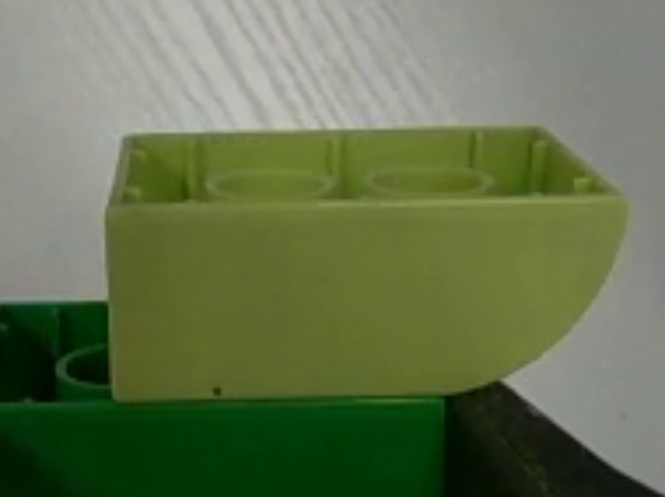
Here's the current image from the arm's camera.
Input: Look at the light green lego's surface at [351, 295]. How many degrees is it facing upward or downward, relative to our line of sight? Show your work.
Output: Normal (right, down, forward): (0.10, 0.30, -0.95)
Result: Downward by 20°.
